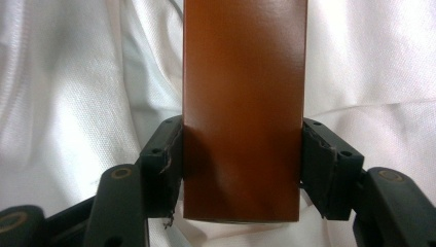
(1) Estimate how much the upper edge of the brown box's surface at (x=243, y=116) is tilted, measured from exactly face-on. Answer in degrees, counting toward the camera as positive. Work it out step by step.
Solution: Normal (right, down, forward): [-0.06, 0.06, -1.00]
Result: 2
